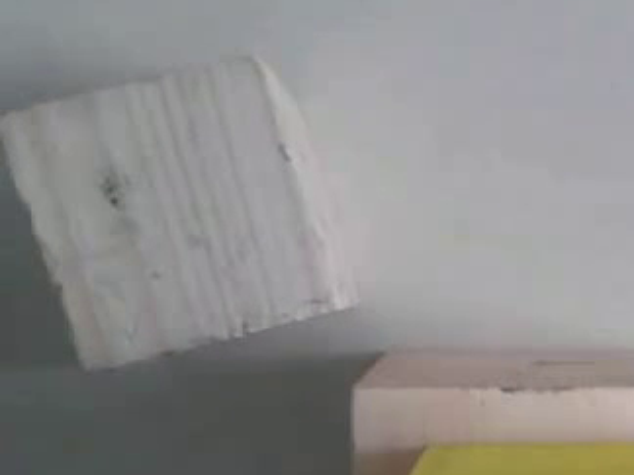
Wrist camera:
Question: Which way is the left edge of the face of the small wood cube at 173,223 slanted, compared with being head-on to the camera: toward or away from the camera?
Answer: Away from the camera.

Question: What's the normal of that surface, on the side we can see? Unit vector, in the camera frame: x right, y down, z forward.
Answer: [-0.15, -0.04, -0.99]

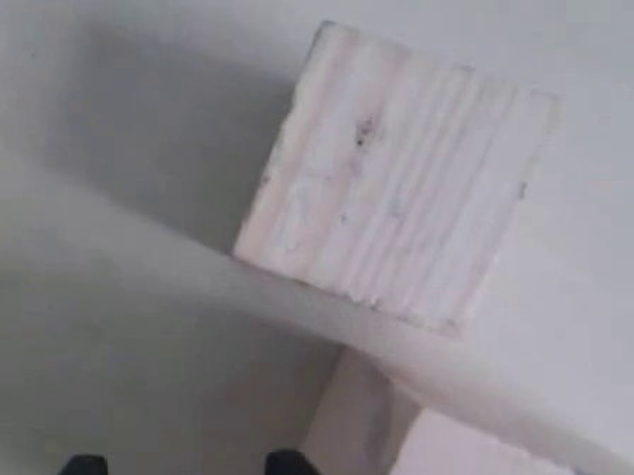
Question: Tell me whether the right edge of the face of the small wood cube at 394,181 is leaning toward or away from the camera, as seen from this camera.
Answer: Away from the camera.

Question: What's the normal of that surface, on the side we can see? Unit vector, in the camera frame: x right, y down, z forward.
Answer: [0.09, -0.03, -1.00]

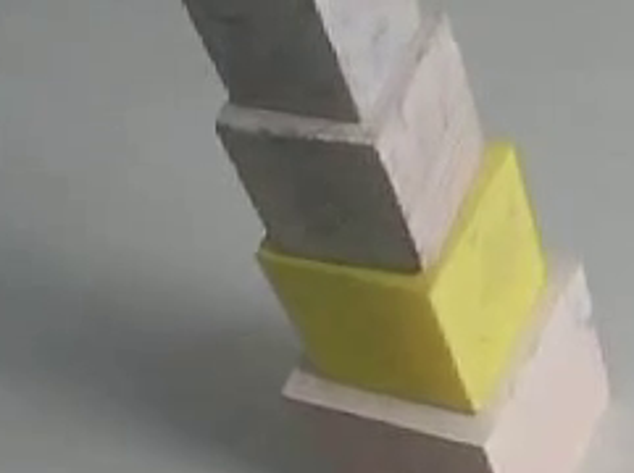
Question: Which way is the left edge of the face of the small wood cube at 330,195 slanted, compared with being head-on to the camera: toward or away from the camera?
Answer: Away from the camera.

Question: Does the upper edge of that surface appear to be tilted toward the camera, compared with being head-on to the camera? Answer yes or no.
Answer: Yes.

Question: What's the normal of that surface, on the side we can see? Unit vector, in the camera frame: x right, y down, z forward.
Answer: [-0.43, 0.72, -0.54]

